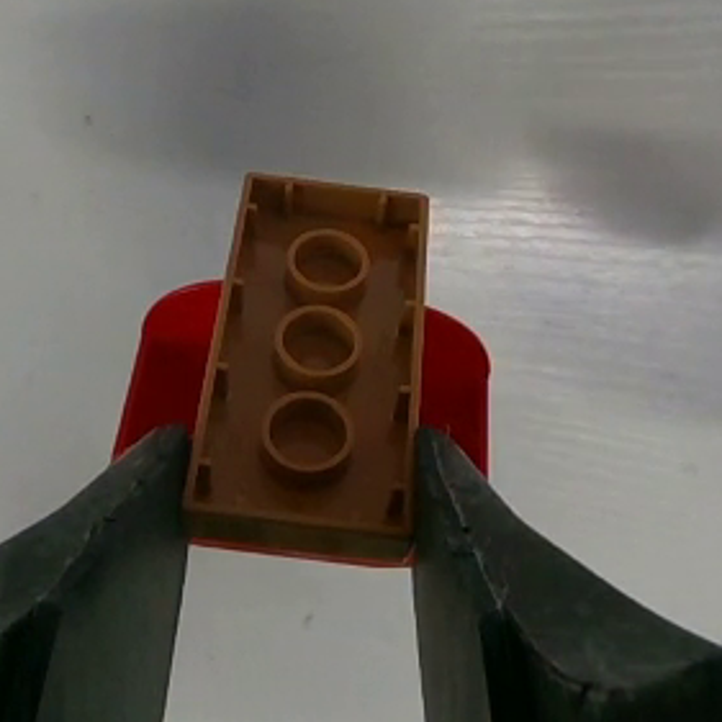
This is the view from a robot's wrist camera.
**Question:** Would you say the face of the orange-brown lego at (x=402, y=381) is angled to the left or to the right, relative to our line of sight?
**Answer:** Right

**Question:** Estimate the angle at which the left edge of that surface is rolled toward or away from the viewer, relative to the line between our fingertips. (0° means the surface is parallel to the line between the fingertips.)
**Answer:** 4 degrees toward

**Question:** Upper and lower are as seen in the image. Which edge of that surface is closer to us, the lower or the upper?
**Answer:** Lower

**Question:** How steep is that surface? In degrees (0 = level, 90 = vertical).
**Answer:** 67 degrees

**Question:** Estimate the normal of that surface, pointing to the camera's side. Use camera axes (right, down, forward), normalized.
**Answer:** x=0.09, y=-0.53, z=-0.84

